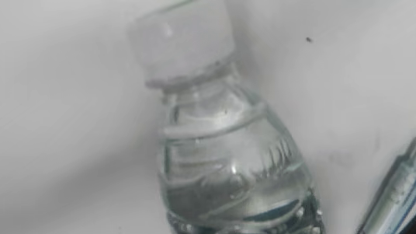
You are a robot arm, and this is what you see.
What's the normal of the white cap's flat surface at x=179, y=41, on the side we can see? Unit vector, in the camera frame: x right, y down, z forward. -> [-0.07, 0.39, -0.92]
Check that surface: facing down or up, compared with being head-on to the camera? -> down
